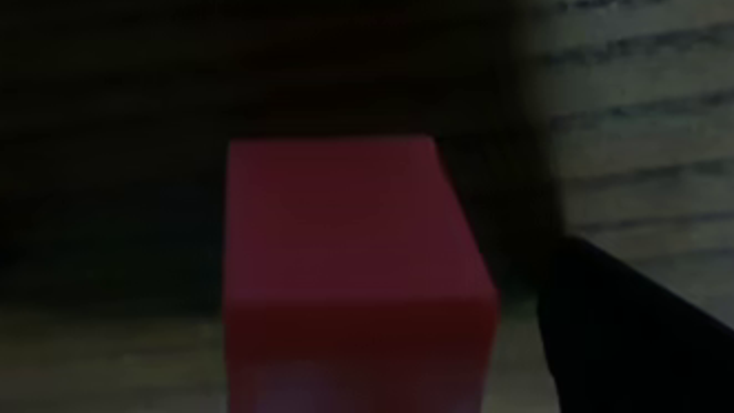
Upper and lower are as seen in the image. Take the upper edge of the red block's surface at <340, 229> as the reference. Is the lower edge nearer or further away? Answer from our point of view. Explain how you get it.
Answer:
Normal (right, down, forward): x=0.04, y=-0.82, z=-0.58
Result: Nearer.
